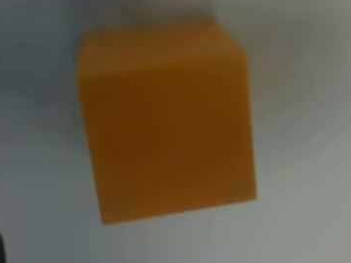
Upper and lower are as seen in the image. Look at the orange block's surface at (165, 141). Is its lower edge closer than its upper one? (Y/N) N
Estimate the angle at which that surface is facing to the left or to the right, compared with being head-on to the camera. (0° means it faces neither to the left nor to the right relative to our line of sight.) 8° to the right
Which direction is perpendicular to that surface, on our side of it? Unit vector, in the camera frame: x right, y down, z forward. [0.14, 0.35, -0.93]
